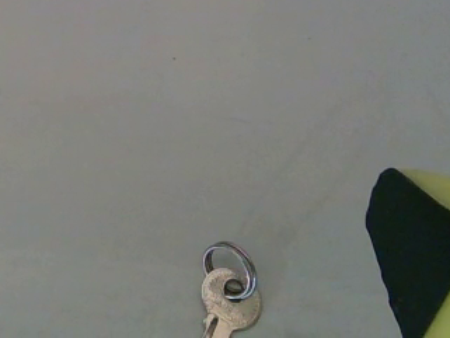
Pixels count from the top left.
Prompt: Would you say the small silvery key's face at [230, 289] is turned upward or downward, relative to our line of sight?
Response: up

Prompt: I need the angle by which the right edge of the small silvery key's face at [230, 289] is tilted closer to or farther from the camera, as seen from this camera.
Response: farther by 3 deg

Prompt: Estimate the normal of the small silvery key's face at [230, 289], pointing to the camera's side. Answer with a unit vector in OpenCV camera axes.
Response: (0.04, -0.40, -0.92)

